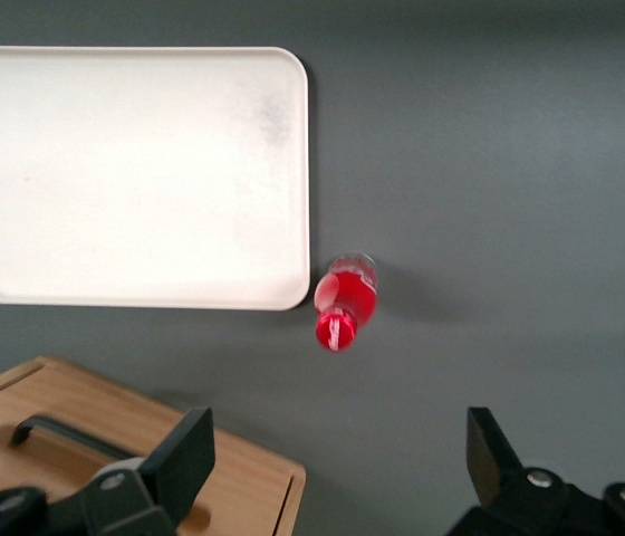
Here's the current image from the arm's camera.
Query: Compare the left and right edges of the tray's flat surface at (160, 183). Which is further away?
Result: The left edge.
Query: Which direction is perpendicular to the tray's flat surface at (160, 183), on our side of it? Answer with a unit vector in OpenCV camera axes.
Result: (-0.14, 0.17, -0.98)
